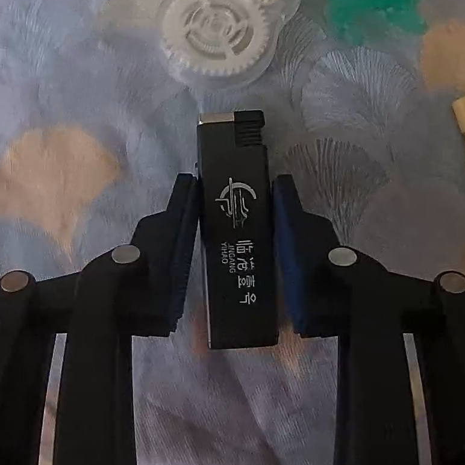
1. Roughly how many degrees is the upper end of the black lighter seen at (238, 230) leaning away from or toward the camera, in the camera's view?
Away from the camera by 2 deg
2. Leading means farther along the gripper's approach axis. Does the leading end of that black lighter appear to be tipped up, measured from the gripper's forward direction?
Yes
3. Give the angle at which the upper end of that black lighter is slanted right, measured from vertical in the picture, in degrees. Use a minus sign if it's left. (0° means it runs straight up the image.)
-3
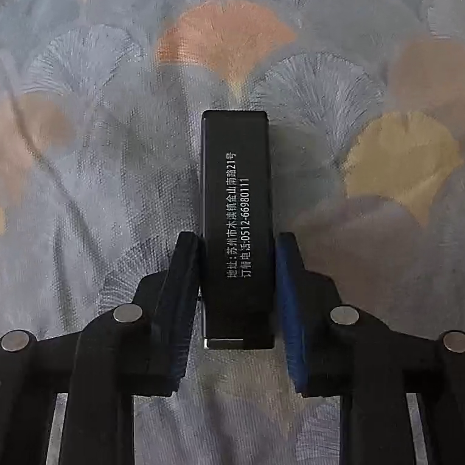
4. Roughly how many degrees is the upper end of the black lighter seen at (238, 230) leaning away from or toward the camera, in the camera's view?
Away from the camera by 5 deg
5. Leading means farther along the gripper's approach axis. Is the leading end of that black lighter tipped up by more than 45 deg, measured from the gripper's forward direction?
Yes
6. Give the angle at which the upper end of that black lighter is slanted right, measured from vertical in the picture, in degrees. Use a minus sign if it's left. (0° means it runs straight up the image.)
-1
